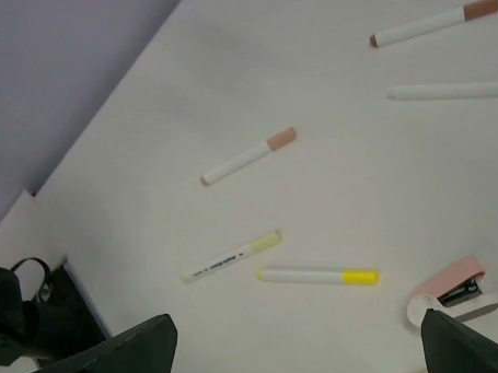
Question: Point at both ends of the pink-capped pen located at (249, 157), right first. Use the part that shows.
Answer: (296, 131) and (202, 183)

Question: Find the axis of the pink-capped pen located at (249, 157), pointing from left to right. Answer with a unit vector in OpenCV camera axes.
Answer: (0.82, -0.43, -0.38)

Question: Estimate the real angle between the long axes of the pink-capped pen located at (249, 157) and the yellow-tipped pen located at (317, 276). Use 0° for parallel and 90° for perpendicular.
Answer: 24 degrees.

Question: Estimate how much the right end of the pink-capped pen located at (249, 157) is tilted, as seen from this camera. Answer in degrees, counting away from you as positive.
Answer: -21

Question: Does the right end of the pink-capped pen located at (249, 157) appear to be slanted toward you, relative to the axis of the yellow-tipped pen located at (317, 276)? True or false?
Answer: False.

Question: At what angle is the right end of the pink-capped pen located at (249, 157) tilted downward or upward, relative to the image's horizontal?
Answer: Up by 29 degrees.

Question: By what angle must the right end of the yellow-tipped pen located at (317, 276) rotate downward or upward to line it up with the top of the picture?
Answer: Turn it up by 2 degrees.

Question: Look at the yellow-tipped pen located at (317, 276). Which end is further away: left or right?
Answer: Left.

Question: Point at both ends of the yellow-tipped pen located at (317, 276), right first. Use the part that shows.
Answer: (380, 278) and (255, 273)

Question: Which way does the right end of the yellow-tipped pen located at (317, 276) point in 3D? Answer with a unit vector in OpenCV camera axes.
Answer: (0.79, -0.08, -0.60)

